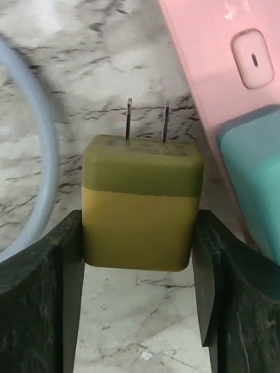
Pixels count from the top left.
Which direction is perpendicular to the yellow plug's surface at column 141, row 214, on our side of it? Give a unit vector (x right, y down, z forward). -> [-0.05, 0.37, -0.93]
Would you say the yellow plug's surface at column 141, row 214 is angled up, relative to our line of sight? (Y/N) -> N
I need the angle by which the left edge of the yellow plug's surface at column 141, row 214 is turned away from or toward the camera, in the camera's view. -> 3° away from the camera
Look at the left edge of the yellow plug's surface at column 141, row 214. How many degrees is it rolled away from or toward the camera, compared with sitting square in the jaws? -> 1° away from the camera
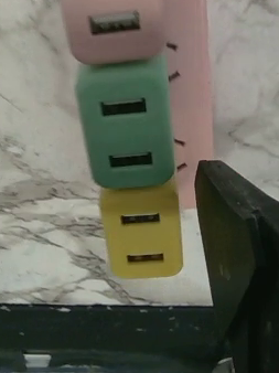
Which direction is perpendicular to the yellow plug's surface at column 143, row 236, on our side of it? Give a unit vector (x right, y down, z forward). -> [0.03, 0.62, -0.78]
